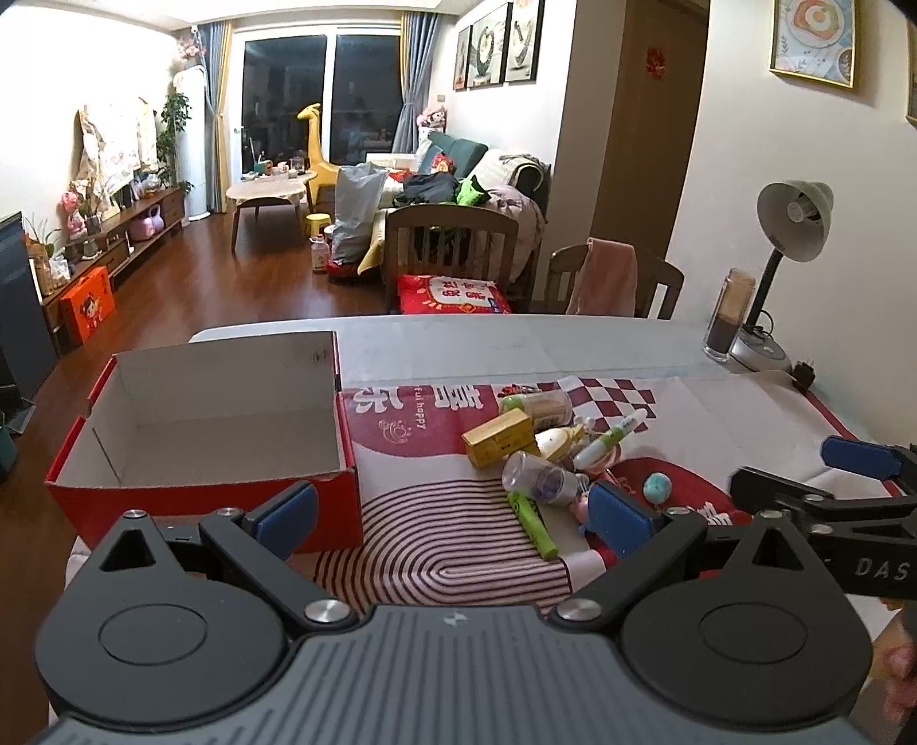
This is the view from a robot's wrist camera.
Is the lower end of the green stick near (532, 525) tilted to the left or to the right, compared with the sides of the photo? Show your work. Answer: Ends: lower (552, 559); upper (512, 490)
Result: Right
